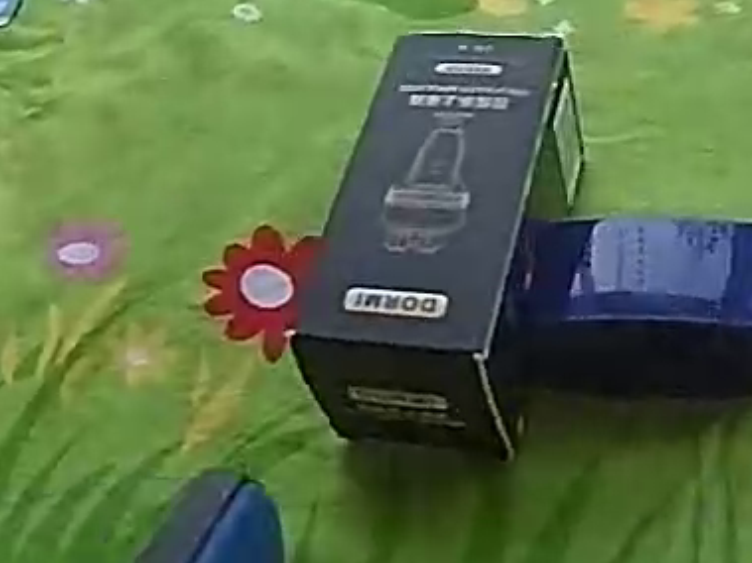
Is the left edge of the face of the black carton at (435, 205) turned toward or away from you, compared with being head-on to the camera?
away from me
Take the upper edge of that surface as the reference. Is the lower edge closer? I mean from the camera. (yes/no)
yes
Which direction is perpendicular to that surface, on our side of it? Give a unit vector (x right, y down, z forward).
x=-0.25, y=-0.58, z=-0.77
